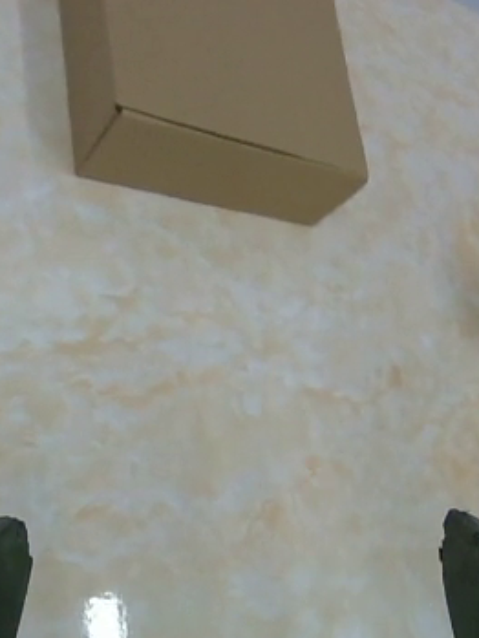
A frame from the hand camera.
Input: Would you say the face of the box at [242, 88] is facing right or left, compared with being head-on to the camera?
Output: Right
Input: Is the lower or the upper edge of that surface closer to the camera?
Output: The lower edge
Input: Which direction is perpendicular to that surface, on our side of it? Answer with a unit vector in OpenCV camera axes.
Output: x=0.53, y=-0.37, z=-0.76
